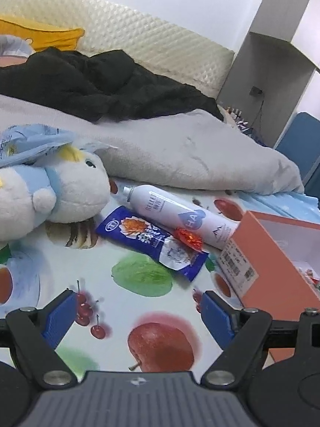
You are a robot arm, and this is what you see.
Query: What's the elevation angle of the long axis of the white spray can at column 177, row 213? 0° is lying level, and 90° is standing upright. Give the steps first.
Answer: Ends: right column 233, row 237; left column 121, row 191
Axis, left to right (right, down, forward): x=0.93, y=0.38, z=0.05
Up: x=0.38, y=-0.77, z=-0.51
Result: 2°
